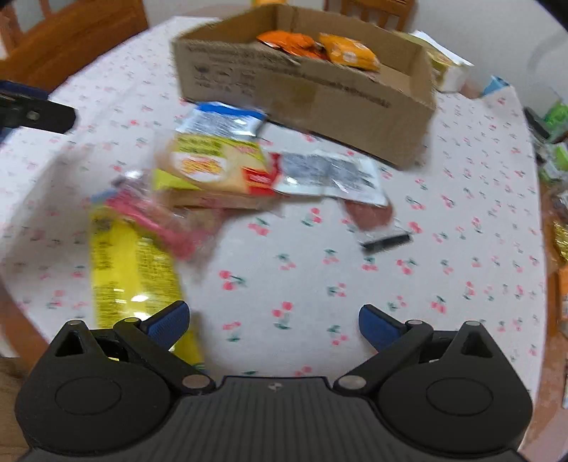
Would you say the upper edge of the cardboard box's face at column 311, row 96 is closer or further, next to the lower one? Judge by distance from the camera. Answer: Closer
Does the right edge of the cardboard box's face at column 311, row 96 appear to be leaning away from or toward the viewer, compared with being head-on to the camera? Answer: Toward the viewer
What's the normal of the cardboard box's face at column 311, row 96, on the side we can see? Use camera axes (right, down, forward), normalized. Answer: [-0.37, 0.80, -0.47]
